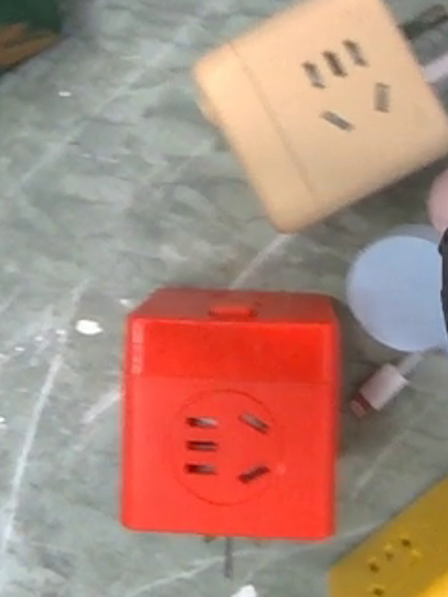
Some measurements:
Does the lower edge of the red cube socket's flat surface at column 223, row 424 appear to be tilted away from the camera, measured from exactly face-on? yes
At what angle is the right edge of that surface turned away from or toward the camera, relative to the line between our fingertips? toward by 4°
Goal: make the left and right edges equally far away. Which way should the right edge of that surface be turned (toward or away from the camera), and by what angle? turn it away from the camera by 5°
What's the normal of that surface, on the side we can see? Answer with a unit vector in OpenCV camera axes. [-0.08, 0.15, -0.99]
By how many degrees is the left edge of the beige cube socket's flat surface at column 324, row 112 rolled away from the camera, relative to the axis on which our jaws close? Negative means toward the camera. 4
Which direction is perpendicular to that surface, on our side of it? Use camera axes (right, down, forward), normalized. [-0.09, 0.14, -0.99]
